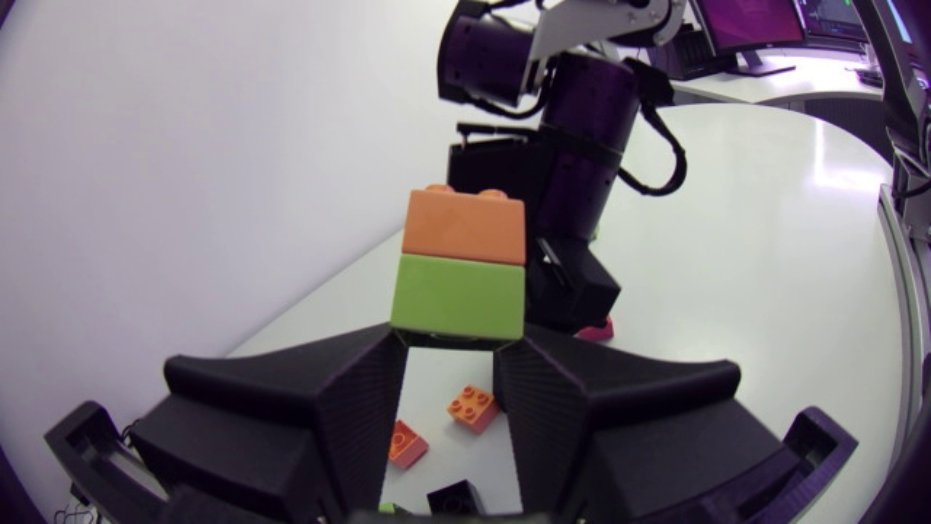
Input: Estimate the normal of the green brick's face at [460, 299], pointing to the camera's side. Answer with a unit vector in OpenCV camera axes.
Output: x=0.07, y=-0.28, z=-0.96
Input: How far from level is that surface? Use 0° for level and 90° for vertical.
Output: 49°
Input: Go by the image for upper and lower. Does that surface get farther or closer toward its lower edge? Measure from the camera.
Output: closer
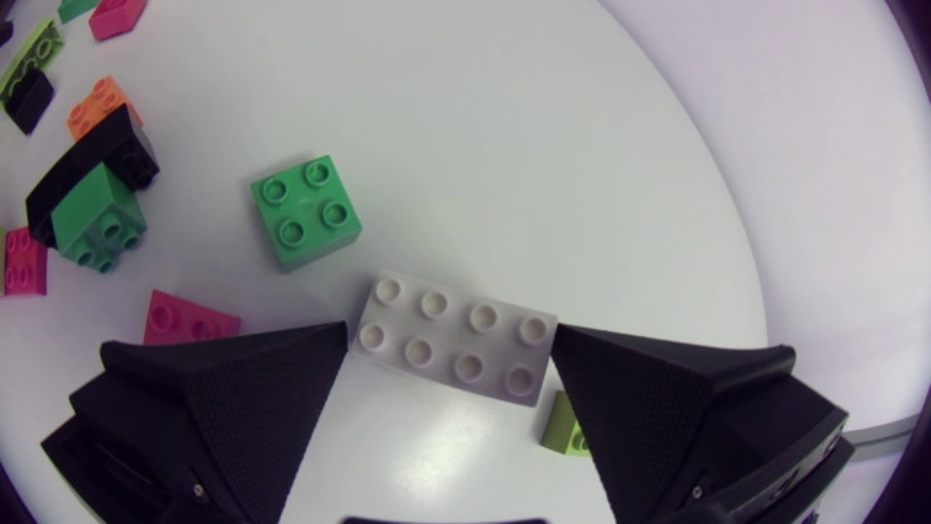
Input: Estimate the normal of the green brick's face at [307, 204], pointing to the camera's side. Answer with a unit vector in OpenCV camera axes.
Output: x=0.44, y=-0.18, z=-0.88
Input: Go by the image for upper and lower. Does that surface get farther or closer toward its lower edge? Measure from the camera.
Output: closer
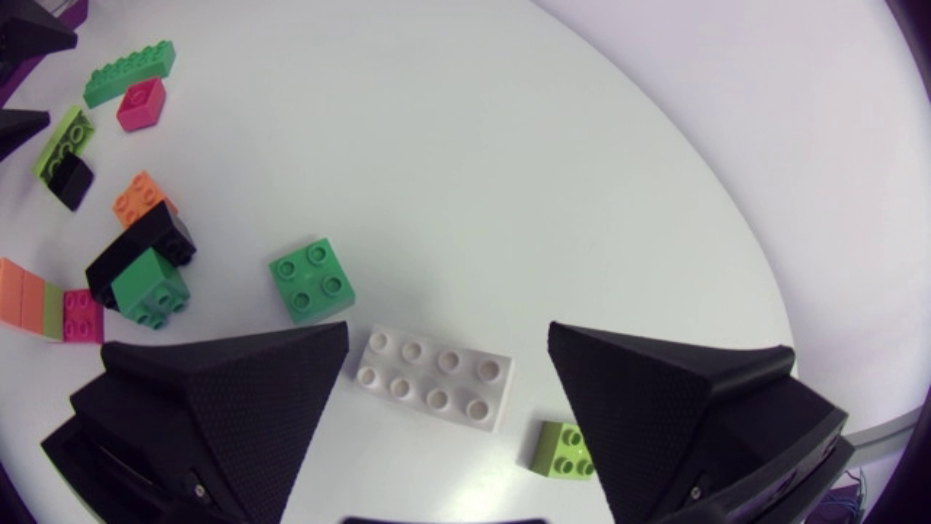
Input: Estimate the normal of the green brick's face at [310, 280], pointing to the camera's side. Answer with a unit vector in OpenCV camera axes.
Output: x=0.31, y=-0.34, z=-0.89
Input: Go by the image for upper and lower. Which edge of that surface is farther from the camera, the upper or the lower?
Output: upper
